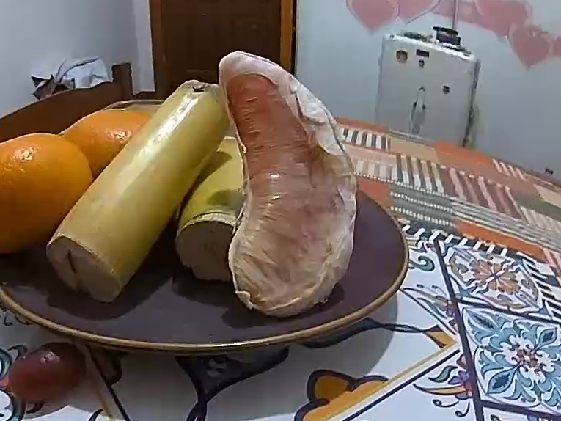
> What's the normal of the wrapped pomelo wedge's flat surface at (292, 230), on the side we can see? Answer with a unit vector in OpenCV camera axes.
(0.25, -0.24, -0.94)
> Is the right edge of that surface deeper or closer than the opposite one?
deeper
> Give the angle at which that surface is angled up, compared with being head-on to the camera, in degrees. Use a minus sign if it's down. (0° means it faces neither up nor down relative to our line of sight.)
12
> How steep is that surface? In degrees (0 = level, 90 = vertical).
51 degrees
